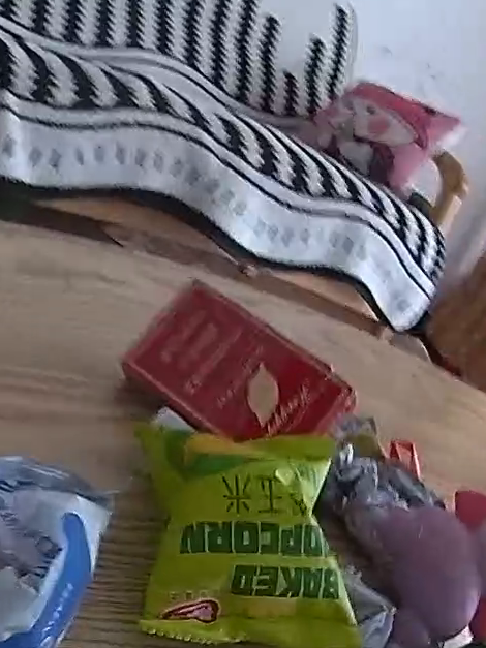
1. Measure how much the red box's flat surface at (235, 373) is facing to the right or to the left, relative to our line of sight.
Left by 2°
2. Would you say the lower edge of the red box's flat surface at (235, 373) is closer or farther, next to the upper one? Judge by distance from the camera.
Closer
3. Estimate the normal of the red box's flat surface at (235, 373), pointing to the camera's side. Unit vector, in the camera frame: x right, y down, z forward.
[-0.03, -0.45, -0.89]
